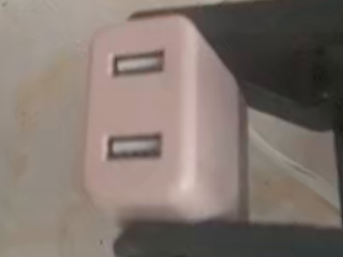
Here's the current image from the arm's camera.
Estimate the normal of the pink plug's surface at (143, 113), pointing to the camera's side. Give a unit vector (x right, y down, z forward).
[-0.35, -0.33, -0.88]

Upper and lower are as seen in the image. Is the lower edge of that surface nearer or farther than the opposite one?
Nearer.

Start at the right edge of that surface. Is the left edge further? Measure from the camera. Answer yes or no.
Yes.

